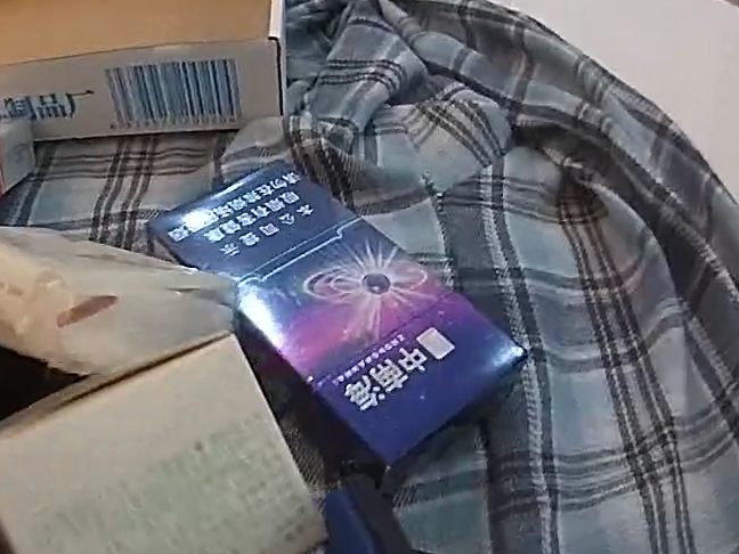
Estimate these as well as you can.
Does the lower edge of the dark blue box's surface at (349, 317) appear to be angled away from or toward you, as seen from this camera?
toward
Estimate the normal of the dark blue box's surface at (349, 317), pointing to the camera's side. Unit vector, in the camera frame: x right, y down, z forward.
x=0.11, y=-0.70, z=-0.71
